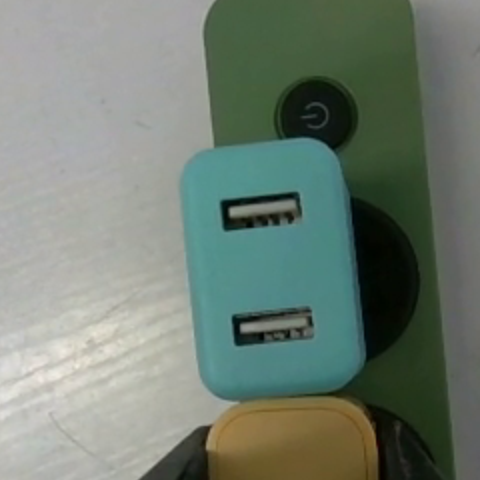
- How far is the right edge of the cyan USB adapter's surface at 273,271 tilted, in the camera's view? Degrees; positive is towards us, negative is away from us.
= 2
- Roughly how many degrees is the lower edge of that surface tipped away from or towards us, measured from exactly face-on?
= 2° towards us
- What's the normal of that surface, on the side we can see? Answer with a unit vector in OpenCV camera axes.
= (-0.07, -0.08, -0.99)
